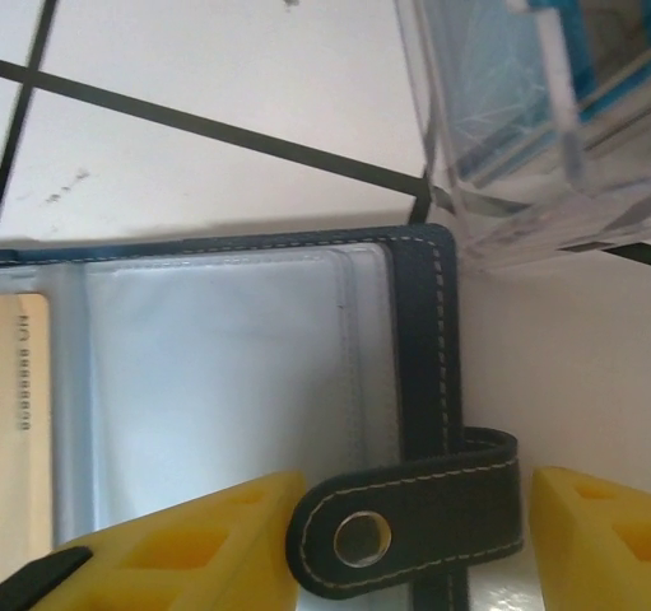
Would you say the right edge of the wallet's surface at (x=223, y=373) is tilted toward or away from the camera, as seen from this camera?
Toward the camera
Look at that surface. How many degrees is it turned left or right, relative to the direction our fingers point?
Left by 9 deg
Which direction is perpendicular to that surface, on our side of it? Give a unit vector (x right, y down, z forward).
x=-0.31, y=-0.01, z=-0.95
